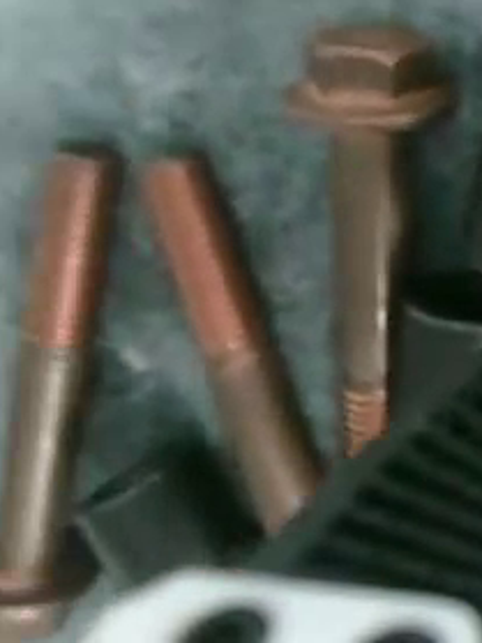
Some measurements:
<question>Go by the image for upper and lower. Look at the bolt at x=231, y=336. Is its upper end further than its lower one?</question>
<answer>No.</answer>
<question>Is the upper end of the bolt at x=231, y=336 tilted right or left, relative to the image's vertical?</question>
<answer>Left.</answer>
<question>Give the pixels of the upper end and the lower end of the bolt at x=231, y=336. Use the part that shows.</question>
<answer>x=166, y=156 and x=297, y=519</answer>
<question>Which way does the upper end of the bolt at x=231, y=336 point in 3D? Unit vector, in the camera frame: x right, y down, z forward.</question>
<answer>x=-0.34, y=-0.92, z=-0.18</answer>
